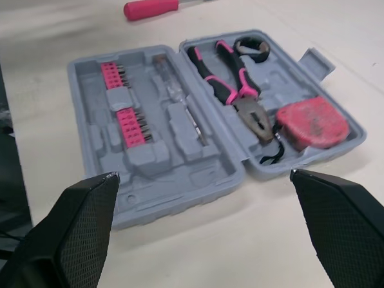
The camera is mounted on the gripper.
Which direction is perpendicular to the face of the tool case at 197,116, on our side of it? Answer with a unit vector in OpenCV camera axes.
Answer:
[0.04, -0.64, -0.77]
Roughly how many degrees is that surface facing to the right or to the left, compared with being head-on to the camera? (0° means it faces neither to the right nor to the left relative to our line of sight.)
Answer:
5° to the right.
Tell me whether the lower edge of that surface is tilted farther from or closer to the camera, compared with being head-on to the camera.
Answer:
Closer to the camera.
